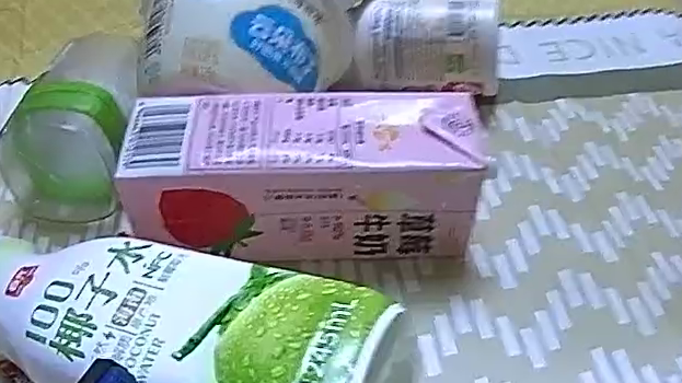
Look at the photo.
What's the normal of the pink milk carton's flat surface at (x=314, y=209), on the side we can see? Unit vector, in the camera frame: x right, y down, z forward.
(0.03, 0.75, -0.66)
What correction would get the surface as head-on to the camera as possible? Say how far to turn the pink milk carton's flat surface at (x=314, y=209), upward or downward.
Turn it 50° upward
